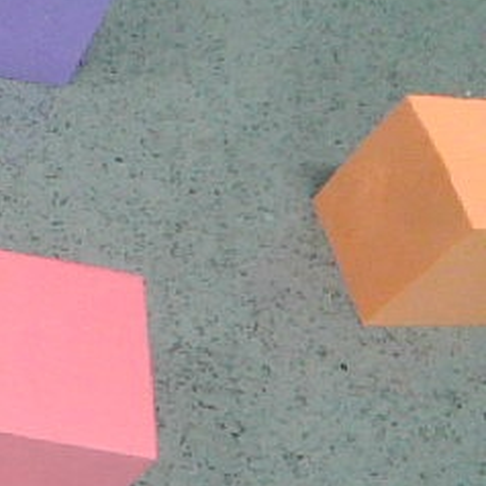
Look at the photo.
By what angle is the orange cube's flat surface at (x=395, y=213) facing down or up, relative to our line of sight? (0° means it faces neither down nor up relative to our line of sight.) Up by 2 degrees.
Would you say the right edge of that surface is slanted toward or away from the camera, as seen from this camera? Toward.
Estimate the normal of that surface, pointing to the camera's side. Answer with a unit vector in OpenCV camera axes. (-0.84, -0.01, -0.54)
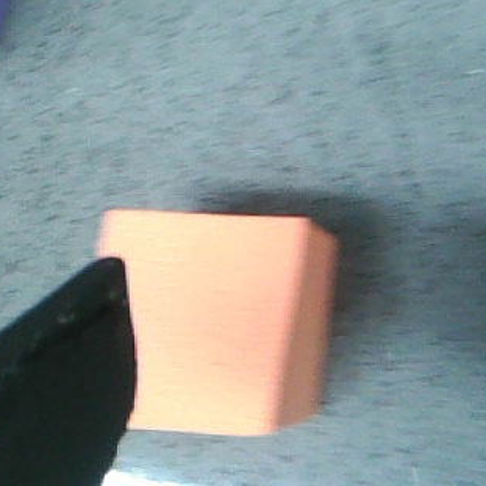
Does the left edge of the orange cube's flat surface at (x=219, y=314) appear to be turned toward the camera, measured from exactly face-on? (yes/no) No.
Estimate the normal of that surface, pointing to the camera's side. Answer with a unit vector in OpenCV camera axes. (-0.25, -0.13, -0.96)
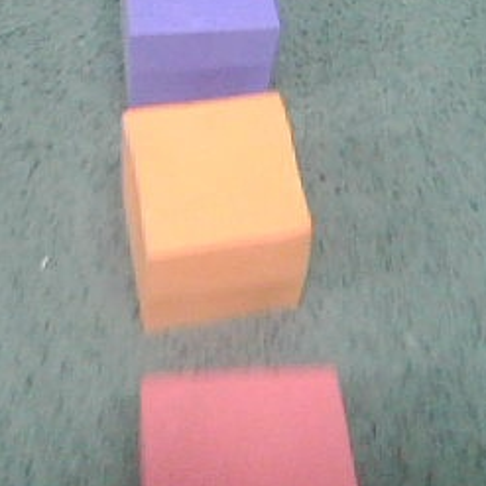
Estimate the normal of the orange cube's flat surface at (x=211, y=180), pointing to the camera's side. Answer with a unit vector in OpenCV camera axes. (0.07, -0.46, -0.88)
